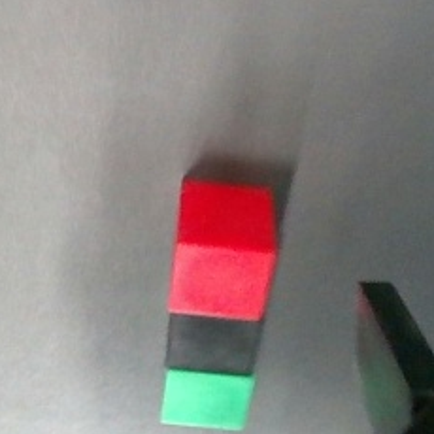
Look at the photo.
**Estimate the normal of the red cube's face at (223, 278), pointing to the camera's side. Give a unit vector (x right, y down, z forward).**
(-0.03, 0.60, -0.80)

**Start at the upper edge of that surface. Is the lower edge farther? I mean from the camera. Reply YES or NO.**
YES

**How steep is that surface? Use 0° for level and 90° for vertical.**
6 degrees

